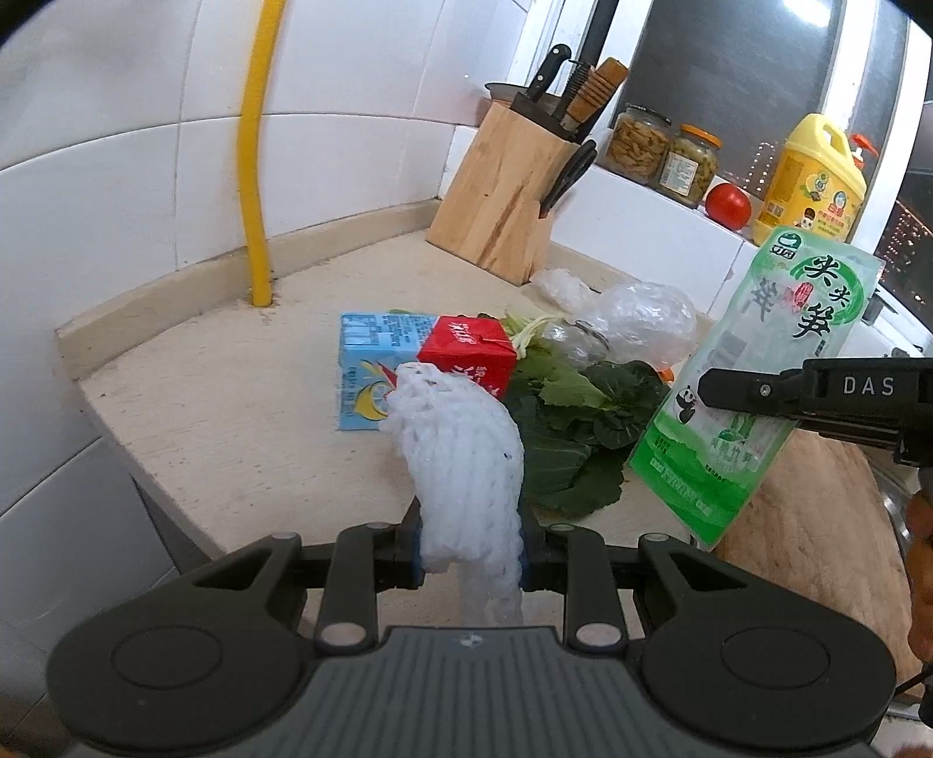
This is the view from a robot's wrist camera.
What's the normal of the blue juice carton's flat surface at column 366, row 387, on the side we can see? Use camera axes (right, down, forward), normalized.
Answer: [0.27, 0.63, -0.73]
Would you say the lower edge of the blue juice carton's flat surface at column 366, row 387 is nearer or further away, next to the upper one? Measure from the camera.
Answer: Further away.
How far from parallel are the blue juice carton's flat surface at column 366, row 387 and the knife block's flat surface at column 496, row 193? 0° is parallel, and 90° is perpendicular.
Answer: 51 degrees.
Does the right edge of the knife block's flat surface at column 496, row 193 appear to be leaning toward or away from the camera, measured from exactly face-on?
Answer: Toward.
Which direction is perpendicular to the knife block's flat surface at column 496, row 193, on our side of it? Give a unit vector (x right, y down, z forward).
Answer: [-0.55, 0.37, -0.75]
